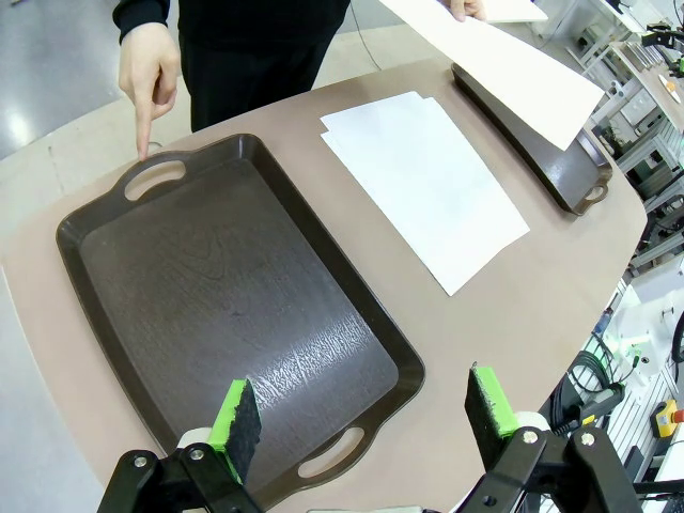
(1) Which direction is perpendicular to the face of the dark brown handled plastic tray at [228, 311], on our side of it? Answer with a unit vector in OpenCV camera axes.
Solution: [0.28, -0.39, -0.88]
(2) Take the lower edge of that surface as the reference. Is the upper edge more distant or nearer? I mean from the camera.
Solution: More distant.
